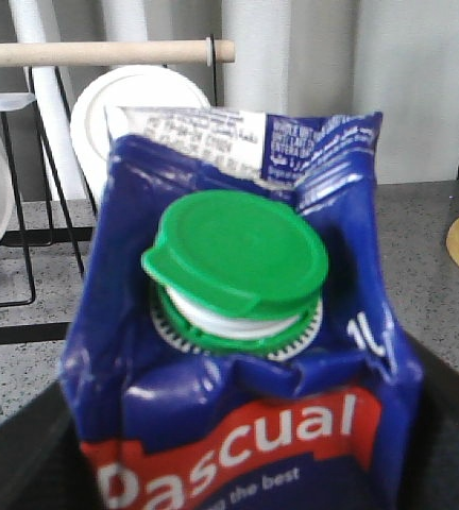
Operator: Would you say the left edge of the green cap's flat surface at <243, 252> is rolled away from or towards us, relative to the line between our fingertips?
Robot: Towards
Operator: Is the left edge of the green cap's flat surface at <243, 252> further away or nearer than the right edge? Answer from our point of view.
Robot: Nearer
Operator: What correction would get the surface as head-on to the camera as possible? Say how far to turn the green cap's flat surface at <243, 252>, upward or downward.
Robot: Turn it 47° down
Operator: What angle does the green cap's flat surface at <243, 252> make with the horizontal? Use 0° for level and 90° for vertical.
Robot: 14°
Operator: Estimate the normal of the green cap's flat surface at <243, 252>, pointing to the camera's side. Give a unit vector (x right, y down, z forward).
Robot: [0.18, -0.71, -0.68]
